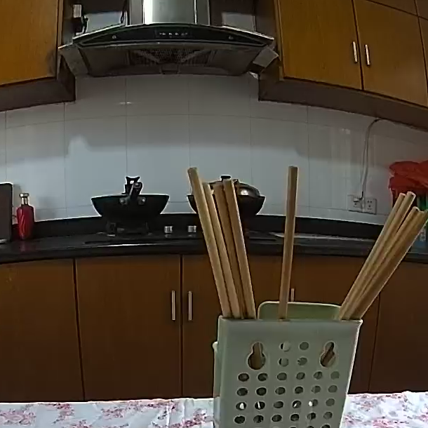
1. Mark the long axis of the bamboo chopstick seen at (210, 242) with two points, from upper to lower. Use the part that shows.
(192, 167) and (227, 317)
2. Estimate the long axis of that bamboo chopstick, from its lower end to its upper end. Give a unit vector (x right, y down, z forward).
[-0.18, -0.87, -0.46]
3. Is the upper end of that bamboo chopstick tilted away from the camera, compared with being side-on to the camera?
nope
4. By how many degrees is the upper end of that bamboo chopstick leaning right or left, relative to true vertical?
left by 13°
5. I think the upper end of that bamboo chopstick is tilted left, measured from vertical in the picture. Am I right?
yep
